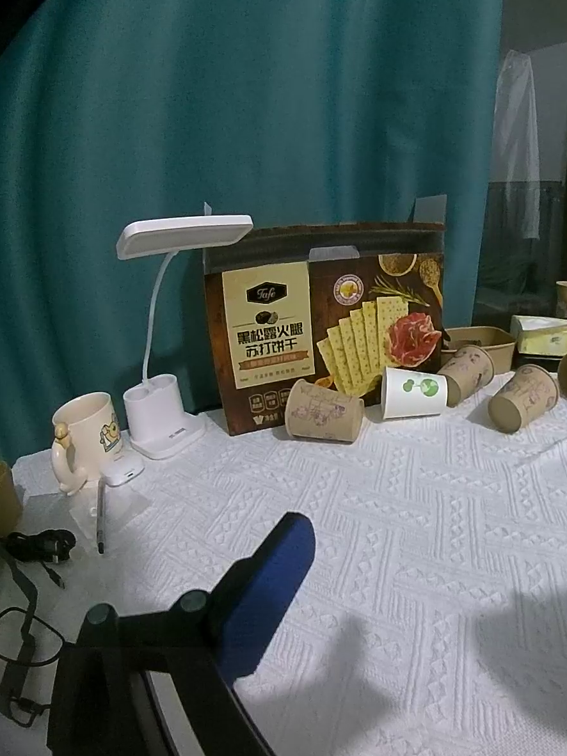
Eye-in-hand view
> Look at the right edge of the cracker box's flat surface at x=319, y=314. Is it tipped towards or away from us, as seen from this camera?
away from us
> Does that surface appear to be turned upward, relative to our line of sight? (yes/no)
no
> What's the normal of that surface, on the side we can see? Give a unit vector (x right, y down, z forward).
x=0.15, y=0.32, z=-0.93
